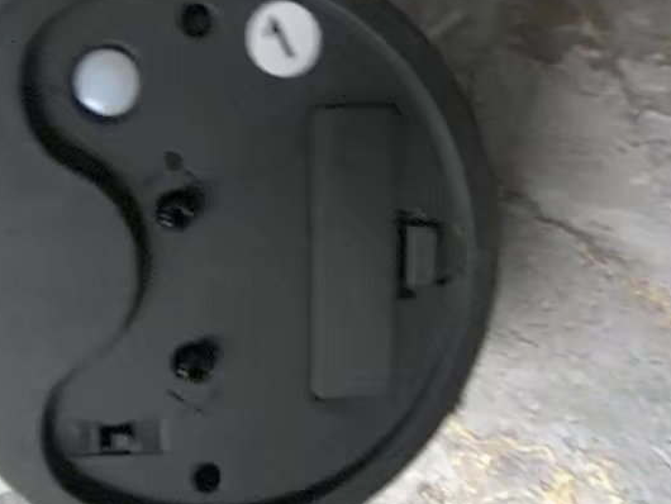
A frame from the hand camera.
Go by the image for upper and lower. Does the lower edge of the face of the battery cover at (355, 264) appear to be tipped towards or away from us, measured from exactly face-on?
Away from us

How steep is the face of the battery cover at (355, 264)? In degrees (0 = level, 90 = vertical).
38°

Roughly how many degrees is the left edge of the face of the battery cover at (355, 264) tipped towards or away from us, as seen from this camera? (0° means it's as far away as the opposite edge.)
3° towards us

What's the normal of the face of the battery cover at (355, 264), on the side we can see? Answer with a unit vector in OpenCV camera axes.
x=0.03, y=0.14, z=-0.99

